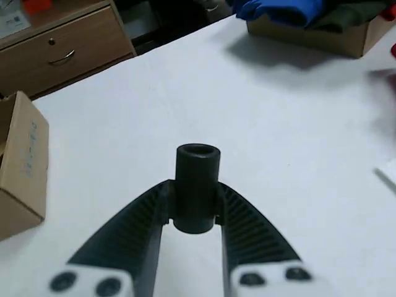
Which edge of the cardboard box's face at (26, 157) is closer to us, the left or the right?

The left edge.

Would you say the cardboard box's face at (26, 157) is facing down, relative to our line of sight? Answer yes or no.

No.

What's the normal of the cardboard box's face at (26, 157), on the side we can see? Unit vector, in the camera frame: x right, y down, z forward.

(0.91, -0.41, 0.08)

